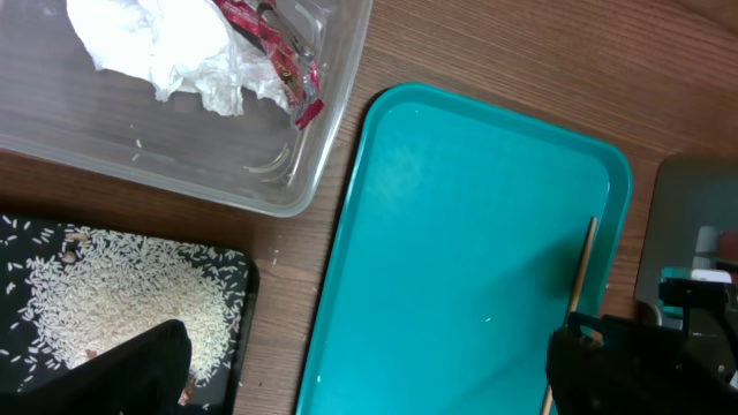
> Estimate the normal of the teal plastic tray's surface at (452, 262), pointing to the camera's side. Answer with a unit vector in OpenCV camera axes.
[0.22, 0.10, -0.97]
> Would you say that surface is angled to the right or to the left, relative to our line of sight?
to the right
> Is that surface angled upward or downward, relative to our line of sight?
downward
